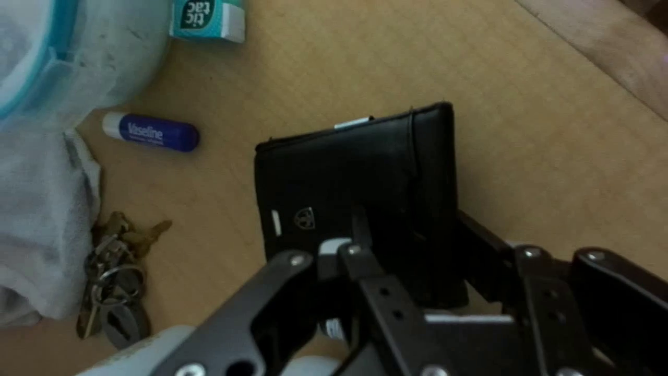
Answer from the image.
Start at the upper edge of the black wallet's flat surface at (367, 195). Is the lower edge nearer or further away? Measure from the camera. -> further away
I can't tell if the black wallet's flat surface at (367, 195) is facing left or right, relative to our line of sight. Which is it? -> left
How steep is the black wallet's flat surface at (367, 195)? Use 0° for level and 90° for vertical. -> 5°
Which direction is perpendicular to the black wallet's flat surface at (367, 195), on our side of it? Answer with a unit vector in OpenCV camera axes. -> [-0.48, 0.15, -0.86]
